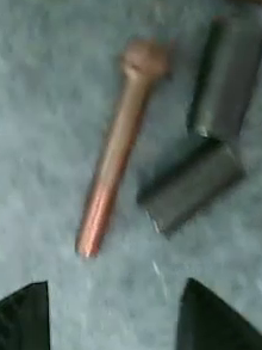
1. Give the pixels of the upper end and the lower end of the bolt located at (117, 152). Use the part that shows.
(154, 42) and (83, 256)
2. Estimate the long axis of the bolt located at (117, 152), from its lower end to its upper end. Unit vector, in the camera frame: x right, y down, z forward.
(0.31, -0.91, -0.27)
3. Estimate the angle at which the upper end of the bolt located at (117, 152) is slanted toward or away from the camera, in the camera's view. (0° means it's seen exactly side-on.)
toward by 14°
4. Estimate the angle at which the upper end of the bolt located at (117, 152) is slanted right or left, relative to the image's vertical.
right by 18°
